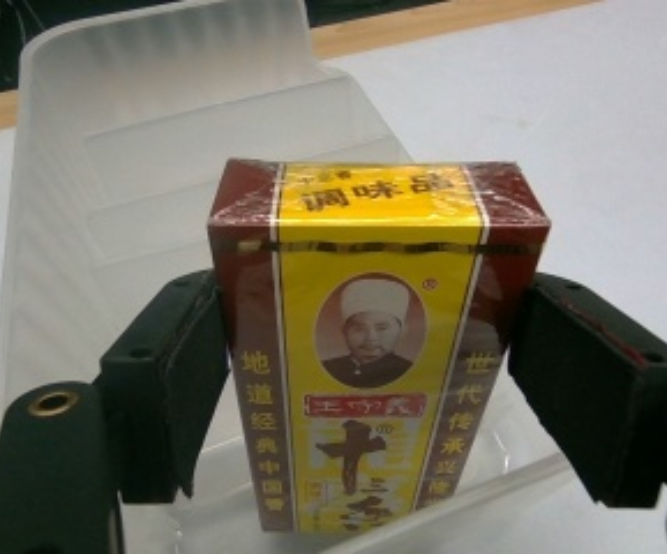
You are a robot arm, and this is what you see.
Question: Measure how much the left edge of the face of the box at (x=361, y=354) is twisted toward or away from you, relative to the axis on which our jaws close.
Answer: 0°.

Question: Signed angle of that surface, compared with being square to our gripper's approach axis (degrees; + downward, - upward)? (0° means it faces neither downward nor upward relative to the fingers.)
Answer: 15

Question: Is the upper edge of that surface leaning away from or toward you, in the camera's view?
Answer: Toward.

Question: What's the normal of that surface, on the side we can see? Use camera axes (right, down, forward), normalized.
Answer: (0.03, 0.54, -0.84)

